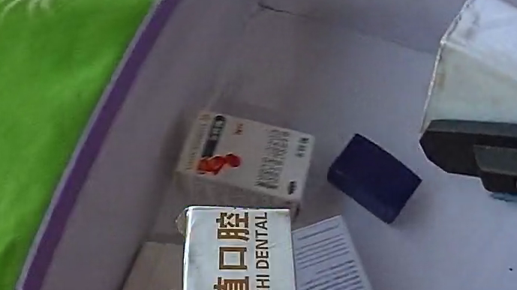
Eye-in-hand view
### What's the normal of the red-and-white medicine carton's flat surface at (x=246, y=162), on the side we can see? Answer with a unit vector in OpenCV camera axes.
x=0.02, y=-0.46, z=-0.89

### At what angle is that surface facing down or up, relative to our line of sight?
up by 25°

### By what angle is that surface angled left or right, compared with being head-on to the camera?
0°

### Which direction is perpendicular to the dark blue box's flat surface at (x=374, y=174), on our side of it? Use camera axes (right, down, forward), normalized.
x=-0.10, y=-0.27, z=-0.96

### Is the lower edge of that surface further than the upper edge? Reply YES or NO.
NO

